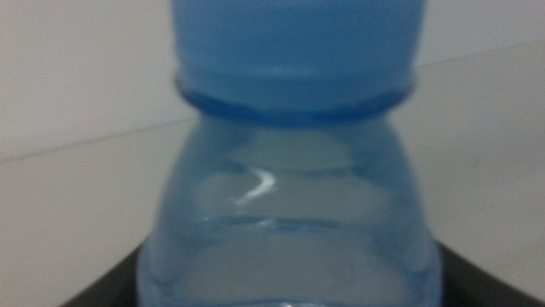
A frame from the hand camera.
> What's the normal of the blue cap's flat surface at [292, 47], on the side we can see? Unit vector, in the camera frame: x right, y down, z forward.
x=0.41, y=0.49, z=-0.77
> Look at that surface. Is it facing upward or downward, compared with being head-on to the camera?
Downward.
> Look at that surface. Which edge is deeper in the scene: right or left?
The right edge.
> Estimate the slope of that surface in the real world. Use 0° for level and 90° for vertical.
89°.
